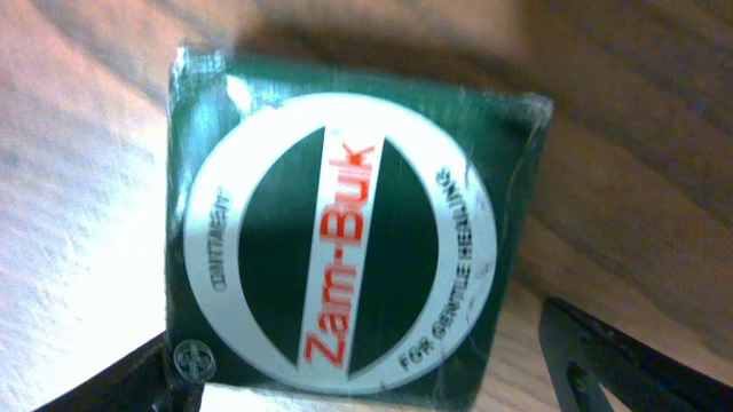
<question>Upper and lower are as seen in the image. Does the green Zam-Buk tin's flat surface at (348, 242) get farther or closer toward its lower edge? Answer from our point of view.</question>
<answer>Farther</answer>
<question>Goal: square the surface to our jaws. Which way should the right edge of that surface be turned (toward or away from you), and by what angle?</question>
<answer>Turn it toward me by 1°</answer>
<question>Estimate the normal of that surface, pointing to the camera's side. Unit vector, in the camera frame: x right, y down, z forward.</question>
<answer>(0.02, 0.24, -0.97)</answer>
